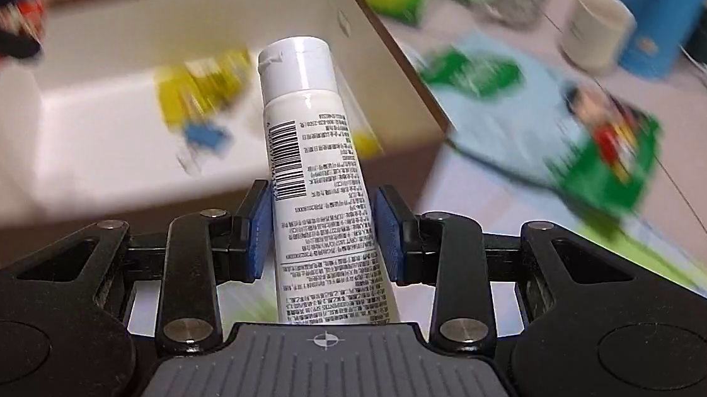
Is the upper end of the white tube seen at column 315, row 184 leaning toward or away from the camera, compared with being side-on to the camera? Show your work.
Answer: Ends: upper column 296, row 37; lower column 337, row 329
Axis, lower to upper (right, down, forward): [-0.16, -0.95, 0.25]
Result: away
